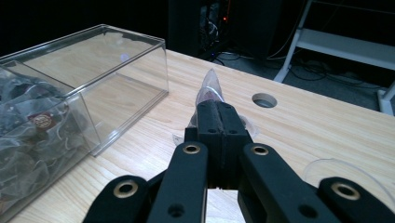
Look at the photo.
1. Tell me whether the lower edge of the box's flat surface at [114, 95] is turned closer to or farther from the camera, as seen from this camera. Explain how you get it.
Normal (right, down, forward): x=0.87, y=0.35, z=-0.34
Result: Farther
